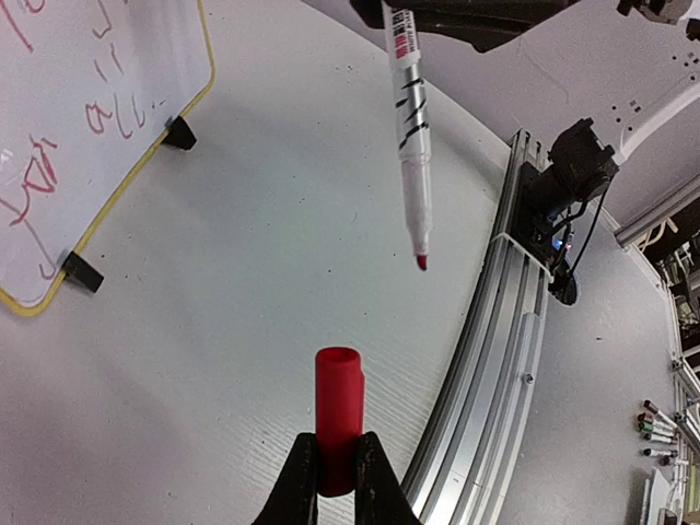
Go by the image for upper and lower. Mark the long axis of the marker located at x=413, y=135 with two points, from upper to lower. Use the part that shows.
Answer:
x=395, y=1 and x=423, y=270
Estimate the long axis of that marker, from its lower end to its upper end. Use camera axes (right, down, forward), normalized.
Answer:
(-0.07, -1.00, -0.06)
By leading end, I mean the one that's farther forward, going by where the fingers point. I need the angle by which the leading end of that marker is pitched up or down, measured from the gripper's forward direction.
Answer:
67 deg up
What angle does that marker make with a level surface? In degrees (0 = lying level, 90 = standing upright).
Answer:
30 deg
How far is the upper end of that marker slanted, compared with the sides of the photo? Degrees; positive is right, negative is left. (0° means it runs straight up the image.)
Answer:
-6
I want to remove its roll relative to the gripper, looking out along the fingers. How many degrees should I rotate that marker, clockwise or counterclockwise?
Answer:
turn it 4 deg clockwise
